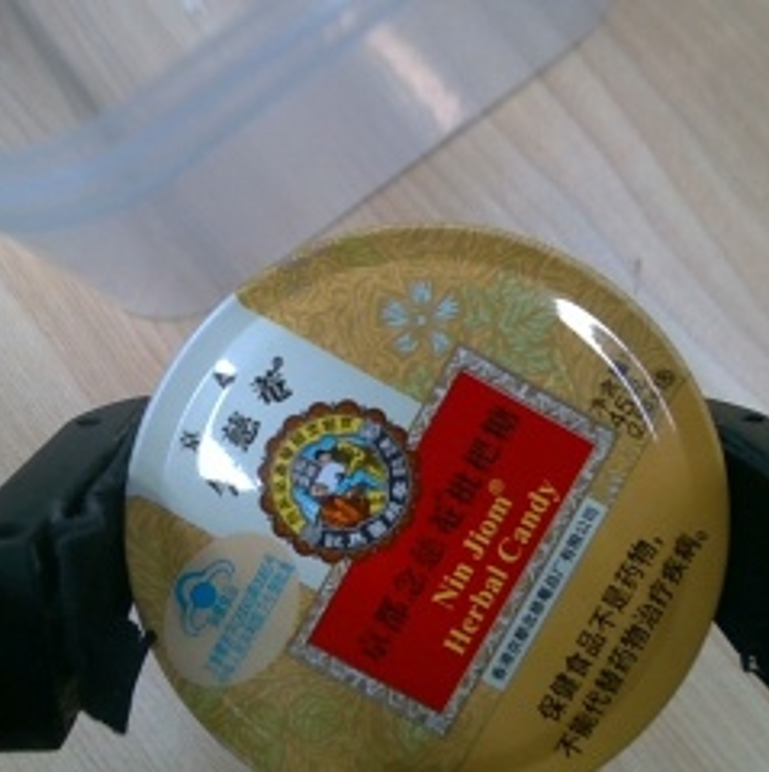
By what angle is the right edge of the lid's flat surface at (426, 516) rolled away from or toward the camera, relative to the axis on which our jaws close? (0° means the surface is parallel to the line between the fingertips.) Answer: Toward the camera by 2°
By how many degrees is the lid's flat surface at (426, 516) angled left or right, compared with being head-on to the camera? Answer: Right by 5°
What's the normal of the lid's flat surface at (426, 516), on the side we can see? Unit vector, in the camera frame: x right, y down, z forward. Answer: [0.03, 0.05, -1.00]
